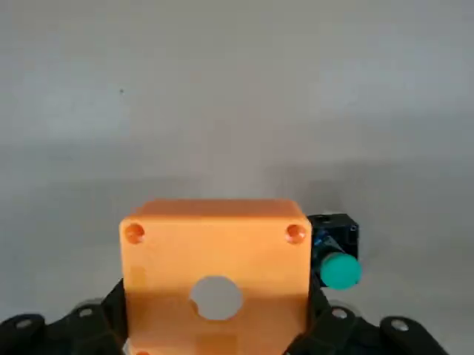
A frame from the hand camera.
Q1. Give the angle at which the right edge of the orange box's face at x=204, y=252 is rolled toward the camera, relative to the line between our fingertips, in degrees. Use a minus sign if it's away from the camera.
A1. -1

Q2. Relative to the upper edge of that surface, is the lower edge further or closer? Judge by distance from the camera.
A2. further

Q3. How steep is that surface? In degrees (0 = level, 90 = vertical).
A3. 5 degrees

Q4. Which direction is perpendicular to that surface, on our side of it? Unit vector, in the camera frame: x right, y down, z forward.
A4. x=-0.01, y=0.11, z=-0.99

